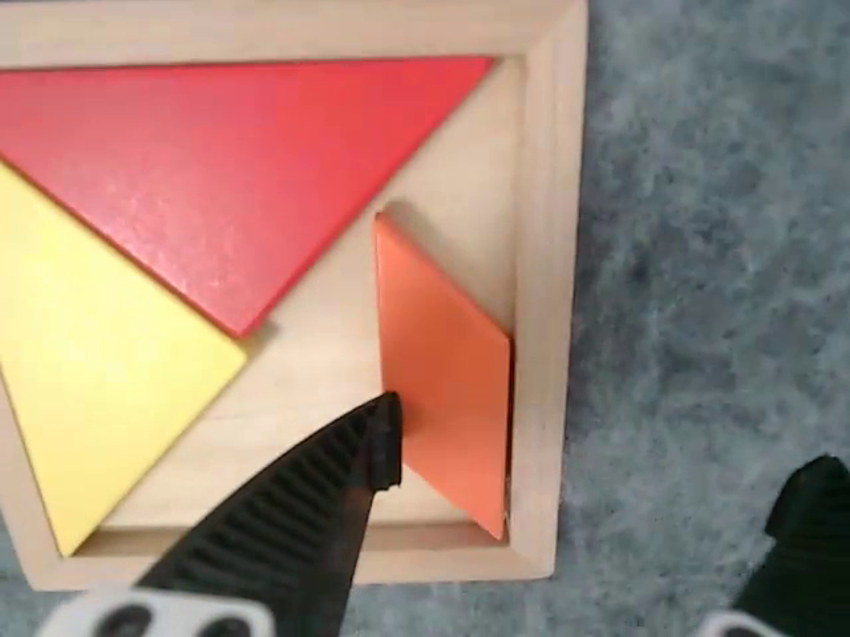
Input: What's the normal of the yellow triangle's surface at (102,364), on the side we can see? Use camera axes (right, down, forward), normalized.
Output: x=-0.03, y=0.38, z=-0.93
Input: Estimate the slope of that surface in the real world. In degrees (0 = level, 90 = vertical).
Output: 2°.
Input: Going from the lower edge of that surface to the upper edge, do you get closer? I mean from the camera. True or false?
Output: True.
